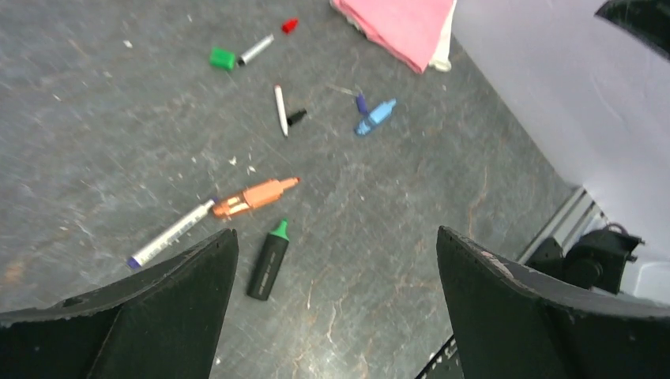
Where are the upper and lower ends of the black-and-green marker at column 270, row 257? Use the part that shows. column 284, row 218 and column 255, row 298
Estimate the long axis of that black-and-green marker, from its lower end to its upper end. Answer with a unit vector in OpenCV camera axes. x=0.26, y=-0.85, z=0.45
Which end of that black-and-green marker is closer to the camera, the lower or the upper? The lower end.
